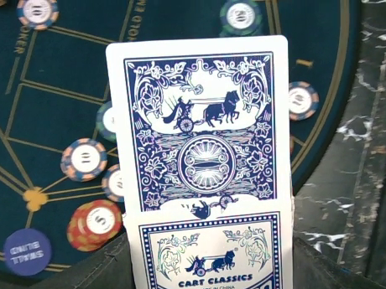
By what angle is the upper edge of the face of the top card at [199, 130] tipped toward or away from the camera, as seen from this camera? Away by 2°.
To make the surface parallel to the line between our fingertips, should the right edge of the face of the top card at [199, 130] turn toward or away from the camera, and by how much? Turn it toward the camera by 4°.
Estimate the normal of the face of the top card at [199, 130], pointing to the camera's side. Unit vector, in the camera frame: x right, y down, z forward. (-0.01, 0.01, -1.00)
